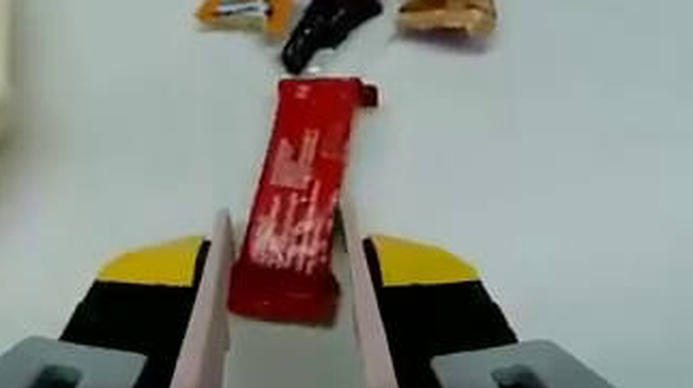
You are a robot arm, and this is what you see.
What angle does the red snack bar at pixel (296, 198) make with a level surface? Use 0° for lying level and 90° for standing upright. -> 4°
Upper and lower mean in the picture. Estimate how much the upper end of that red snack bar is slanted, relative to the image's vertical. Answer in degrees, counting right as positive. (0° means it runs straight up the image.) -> 10
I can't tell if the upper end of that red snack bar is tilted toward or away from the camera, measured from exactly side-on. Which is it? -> away from the camera
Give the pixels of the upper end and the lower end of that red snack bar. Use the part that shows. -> (317, 73) and (273, 321)
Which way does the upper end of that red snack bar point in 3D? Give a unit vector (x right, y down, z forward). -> [0.11, -0.95, 0.29]
